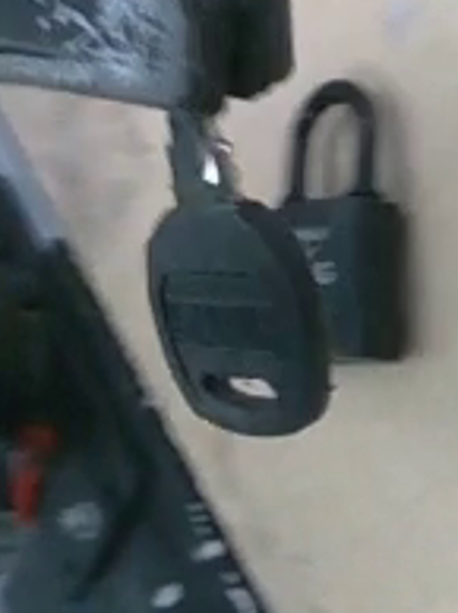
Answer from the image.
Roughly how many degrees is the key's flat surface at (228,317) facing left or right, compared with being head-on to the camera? Left by 35°.
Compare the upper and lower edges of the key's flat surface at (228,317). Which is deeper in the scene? Lower.
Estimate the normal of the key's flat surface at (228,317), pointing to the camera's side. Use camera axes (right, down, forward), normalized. x=-0.54, y=0.34, z=-0.77
